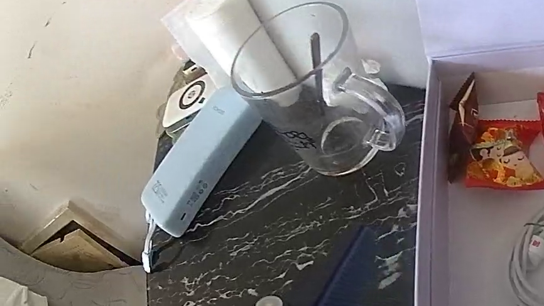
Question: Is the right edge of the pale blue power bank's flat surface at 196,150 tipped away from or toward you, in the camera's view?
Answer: toward me

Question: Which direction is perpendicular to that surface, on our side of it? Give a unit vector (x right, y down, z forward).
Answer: x=-0.49, y=-0.53, z=-0.69

